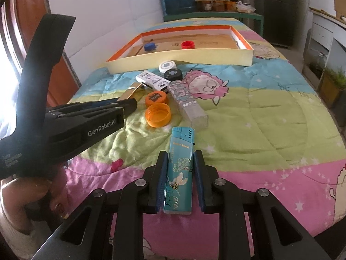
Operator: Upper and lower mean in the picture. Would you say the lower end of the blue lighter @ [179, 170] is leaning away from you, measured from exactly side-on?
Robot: No
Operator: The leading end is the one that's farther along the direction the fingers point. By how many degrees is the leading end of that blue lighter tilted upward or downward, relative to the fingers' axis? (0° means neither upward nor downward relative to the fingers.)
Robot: Up by 40 degrees
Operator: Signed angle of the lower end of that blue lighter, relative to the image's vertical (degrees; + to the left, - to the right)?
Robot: 3
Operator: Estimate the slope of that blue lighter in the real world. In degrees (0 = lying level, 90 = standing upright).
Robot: 7 degrees
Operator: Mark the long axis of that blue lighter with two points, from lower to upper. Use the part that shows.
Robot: [177, 214] and [182, 126]
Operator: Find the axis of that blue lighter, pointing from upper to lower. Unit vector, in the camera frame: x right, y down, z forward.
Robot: x=-0.08, y=0.86, z=-0.50
